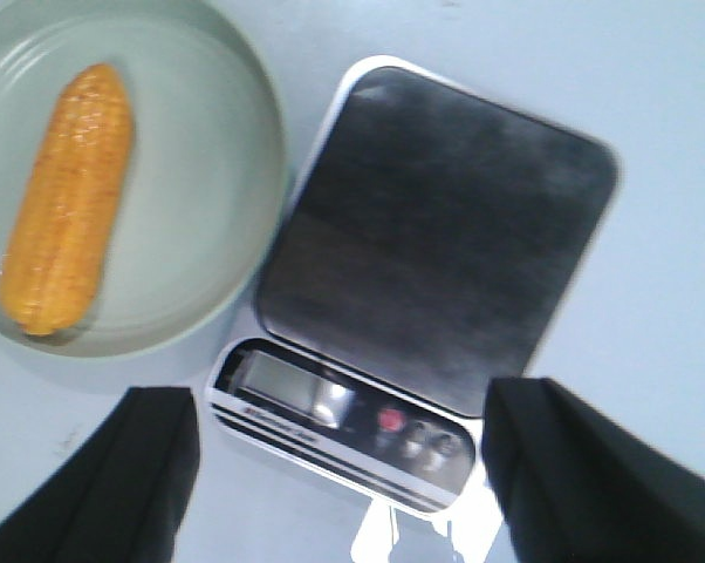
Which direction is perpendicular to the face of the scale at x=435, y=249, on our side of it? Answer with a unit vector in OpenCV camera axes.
[0.00, 0.03, -1.00]
